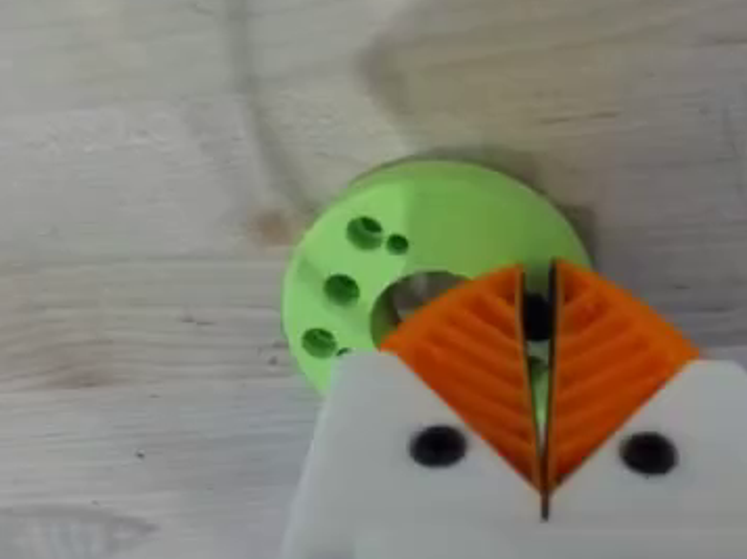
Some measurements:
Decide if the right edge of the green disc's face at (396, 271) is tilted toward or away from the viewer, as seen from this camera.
toward
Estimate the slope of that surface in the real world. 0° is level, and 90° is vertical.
9 degrees
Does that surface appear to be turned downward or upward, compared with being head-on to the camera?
down
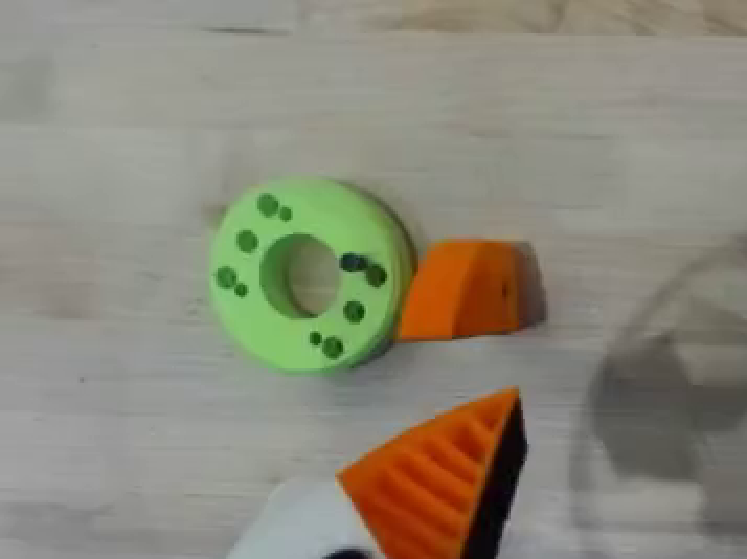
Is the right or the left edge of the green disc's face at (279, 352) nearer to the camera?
right
